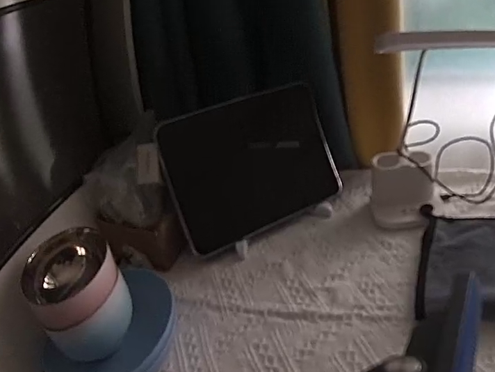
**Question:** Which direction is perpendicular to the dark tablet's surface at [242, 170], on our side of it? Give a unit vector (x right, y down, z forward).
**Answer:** (0.29, -0.10, -0.95)

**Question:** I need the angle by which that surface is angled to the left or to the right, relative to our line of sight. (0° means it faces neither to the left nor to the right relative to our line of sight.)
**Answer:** 16° right

